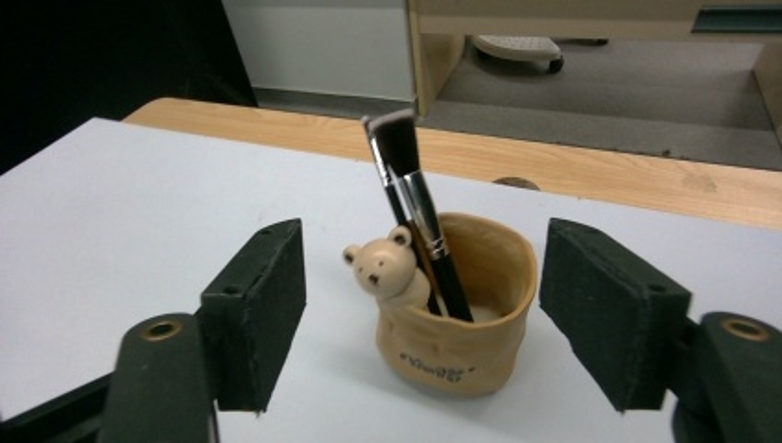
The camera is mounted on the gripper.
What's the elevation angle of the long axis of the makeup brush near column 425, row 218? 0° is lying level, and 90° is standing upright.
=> 49°
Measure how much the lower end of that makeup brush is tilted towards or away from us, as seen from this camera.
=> 6° away
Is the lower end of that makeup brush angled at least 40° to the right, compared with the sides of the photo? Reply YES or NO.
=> NO
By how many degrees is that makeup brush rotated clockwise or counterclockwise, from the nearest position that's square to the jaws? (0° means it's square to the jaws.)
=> 21° CCW
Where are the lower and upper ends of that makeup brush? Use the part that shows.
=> column 463, row 322 and column 387, row 114
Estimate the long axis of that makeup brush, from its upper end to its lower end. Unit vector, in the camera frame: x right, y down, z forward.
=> (0.35, 0.93, 0.08)
